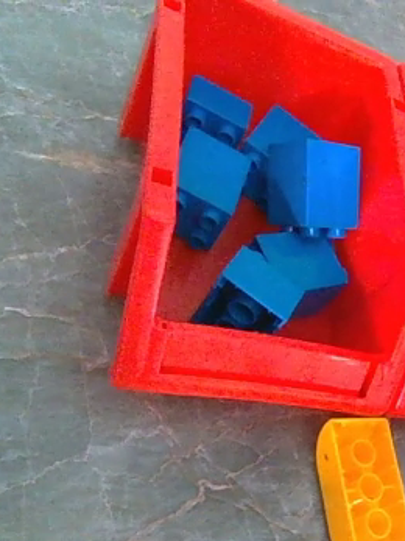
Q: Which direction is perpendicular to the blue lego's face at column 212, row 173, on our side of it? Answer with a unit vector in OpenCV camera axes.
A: (0.29, -0.49, -0.82)
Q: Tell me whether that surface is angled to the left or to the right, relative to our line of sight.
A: right
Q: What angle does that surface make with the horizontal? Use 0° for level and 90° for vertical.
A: 3°
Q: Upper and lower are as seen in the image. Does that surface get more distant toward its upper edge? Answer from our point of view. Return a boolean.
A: true
